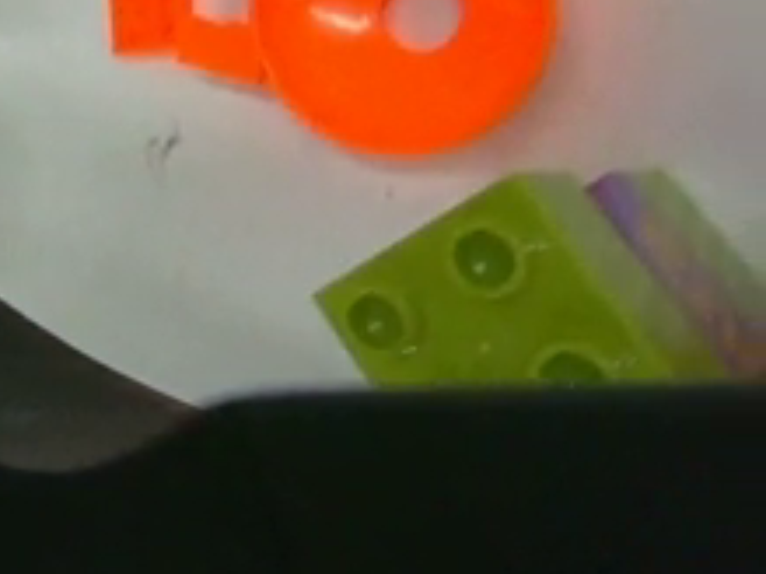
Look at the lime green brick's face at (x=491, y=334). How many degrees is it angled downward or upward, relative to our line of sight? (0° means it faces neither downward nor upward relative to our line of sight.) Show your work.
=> Normal (right, down, forward): [-0.44, -0.01, -0.90]
Result: downward by 1°
